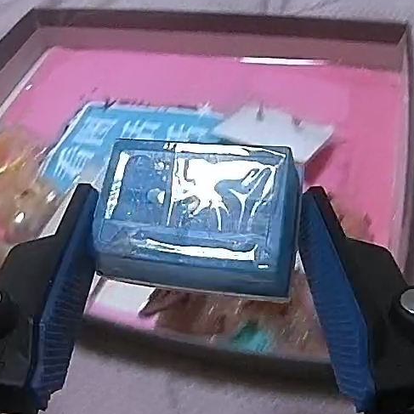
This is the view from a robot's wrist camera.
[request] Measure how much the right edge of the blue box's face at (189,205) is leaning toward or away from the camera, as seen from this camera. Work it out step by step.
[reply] Normal (right, down, forward): (-0.21, -0.29, -0.93)
Result: 15° toward the camera
